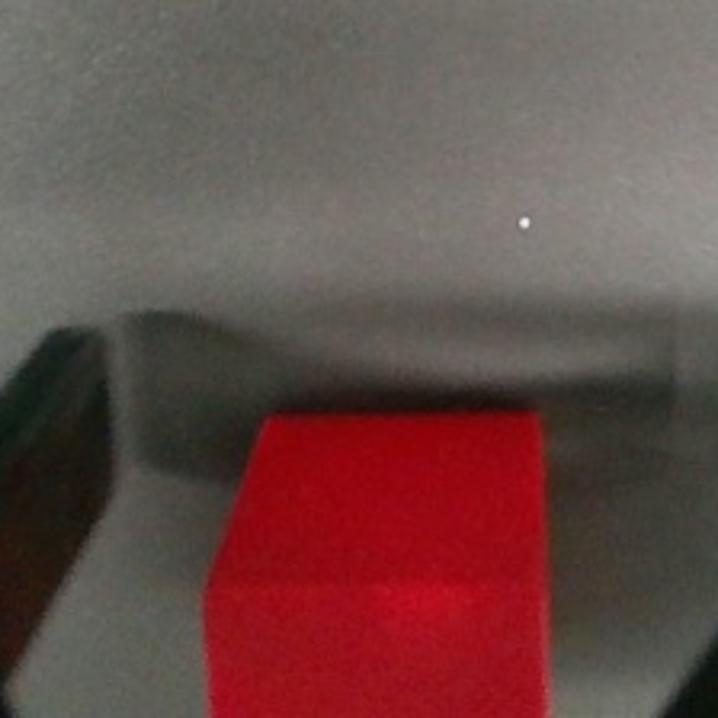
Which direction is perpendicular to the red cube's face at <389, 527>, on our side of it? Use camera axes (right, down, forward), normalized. (-0.06, -0.88, -0.48)
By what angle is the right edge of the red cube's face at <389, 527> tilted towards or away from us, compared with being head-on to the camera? 5 degrees towards us.
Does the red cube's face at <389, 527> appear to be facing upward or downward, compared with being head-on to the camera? Upward.
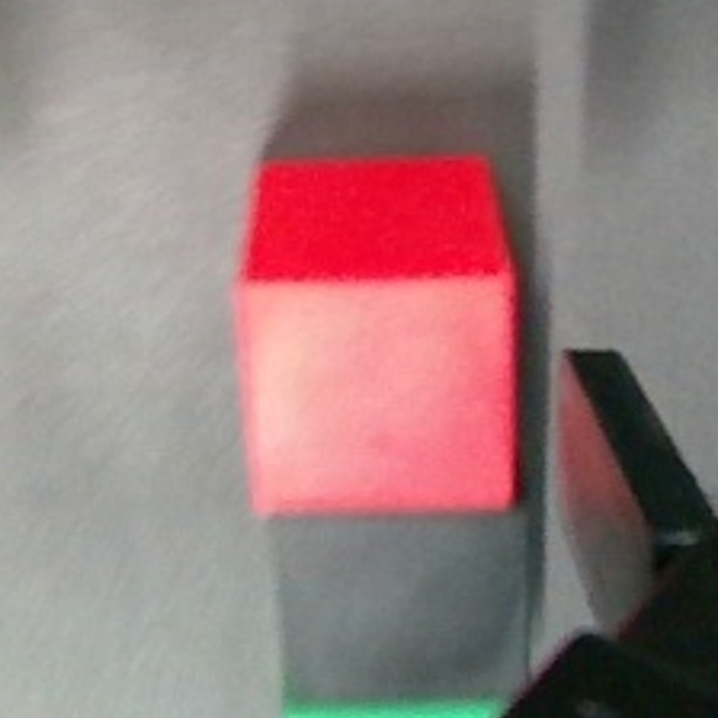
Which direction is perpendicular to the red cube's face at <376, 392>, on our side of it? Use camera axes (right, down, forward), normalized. (0.02, 0.49, -0.87)
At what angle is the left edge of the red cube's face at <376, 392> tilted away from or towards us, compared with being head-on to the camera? 2 degrees towards us.
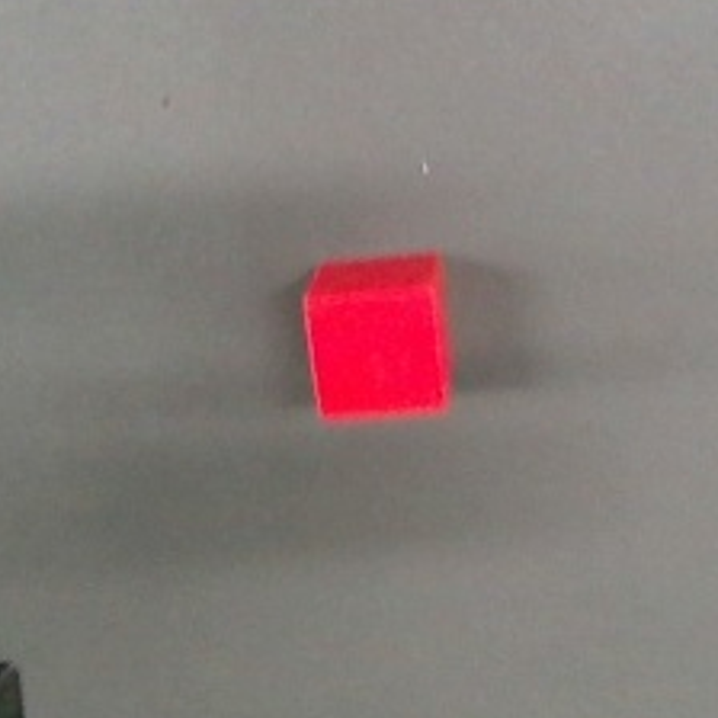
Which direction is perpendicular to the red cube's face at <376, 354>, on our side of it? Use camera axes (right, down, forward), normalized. (-0.08, 0.38, -0.92)
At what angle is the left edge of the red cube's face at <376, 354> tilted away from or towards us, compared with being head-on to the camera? 4 degrees away from us.
